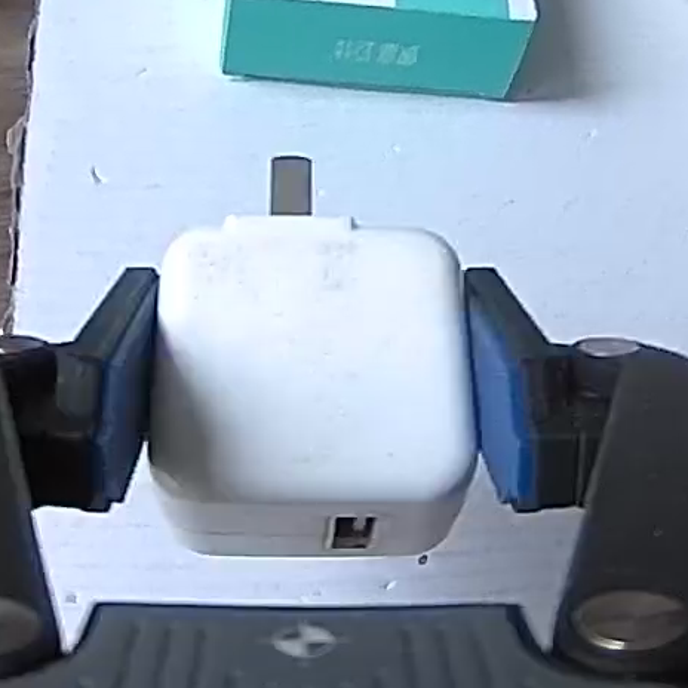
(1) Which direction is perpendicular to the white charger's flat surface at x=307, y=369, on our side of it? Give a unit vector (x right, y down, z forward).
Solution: x=0.04, y=-0.39, z=-0.92
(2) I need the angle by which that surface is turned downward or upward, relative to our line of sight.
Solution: 21° up
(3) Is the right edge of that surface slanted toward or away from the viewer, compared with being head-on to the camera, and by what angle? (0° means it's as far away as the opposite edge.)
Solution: 1° away
